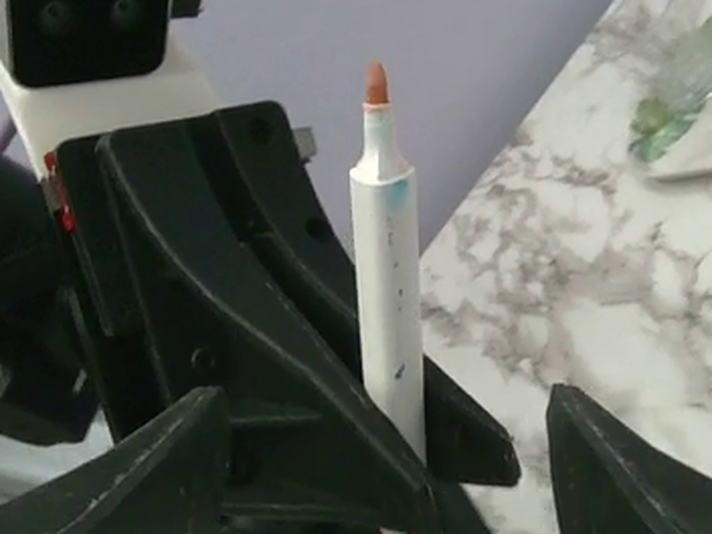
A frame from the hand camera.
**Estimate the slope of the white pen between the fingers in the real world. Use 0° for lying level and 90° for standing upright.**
40 degrees.

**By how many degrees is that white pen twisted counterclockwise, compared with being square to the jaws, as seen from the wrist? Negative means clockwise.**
2

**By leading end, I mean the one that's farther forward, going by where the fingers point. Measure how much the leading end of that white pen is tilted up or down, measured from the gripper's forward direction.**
Up by 63 degrees.

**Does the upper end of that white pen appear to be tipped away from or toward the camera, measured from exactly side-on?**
Toward the camera.

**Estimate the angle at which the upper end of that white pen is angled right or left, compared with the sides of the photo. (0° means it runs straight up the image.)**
Left by 4 degrees.

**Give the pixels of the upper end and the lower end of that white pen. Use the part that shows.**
373,63 and 400,459

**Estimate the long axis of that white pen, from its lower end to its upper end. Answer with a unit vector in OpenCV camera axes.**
(-0.08, -0.93, -0.35)

